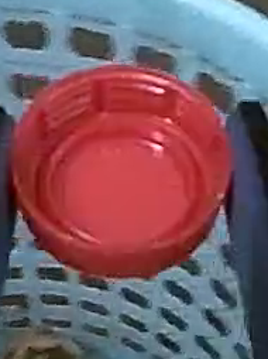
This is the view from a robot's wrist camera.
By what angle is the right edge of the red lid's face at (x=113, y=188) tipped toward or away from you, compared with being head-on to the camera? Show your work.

Normal (right, down, forward): x=-0.11, y=-0.28, z=-0.95
Result: 8 degrees toward me

